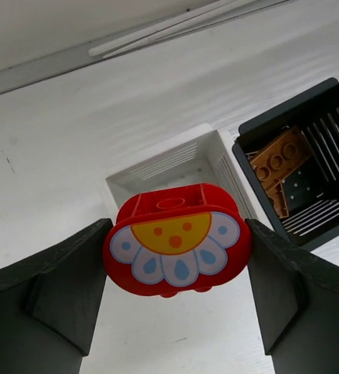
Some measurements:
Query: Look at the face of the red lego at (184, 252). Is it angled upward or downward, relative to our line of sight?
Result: downward
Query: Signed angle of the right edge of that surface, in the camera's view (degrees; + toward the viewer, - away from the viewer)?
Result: -3
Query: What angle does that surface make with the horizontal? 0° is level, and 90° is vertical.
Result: 17 degrees
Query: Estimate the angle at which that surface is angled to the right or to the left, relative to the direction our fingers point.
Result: 4 degrees to the right
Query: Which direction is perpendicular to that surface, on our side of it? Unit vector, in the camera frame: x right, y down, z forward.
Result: x=-0.01, y=0.24, z=-0.97
